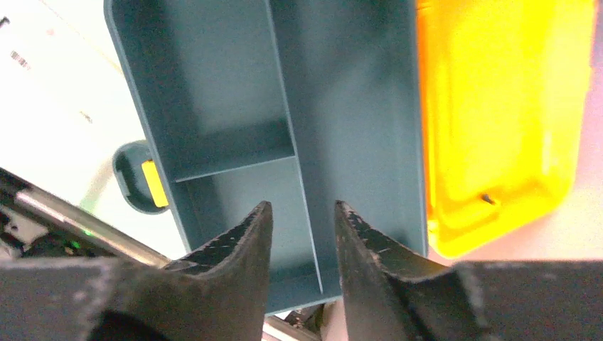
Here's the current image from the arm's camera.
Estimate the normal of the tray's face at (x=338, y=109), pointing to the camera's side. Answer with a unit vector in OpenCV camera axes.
(0.18, 0.27, -0.94)
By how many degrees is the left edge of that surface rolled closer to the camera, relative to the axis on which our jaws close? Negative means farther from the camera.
11
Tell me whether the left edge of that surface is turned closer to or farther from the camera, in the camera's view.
Closer.
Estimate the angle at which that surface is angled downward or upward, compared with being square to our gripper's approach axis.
34° up.
